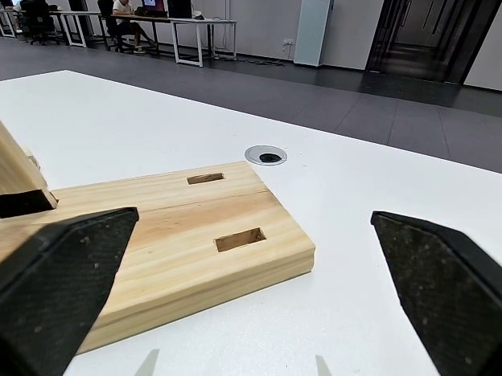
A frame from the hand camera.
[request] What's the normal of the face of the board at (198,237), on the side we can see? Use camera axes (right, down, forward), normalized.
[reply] (0.04, -0.81, -0.58)
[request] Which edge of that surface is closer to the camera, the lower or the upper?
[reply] Lower
